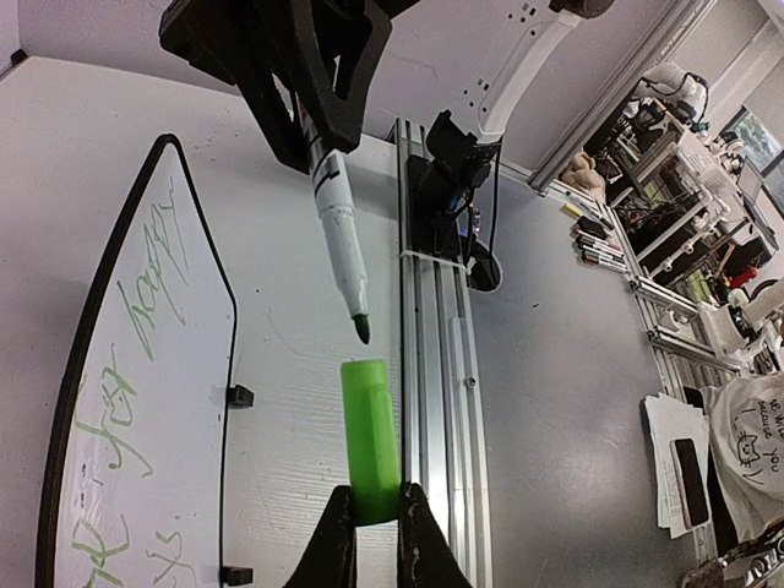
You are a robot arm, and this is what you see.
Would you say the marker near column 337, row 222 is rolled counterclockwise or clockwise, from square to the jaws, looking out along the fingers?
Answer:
CCW
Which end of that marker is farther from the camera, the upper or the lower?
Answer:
upper
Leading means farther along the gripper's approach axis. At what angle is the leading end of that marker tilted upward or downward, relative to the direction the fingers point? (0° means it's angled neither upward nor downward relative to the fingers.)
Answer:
49 degrees up
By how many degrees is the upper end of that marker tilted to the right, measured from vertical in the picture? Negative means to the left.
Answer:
-14
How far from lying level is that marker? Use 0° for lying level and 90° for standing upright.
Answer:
13 degrees
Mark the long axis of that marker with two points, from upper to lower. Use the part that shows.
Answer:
column 309, row 101 and column 368, row 343
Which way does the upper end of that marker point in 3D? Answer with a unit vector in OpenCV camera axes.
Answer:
(-0.26, -0.93, 0.25)
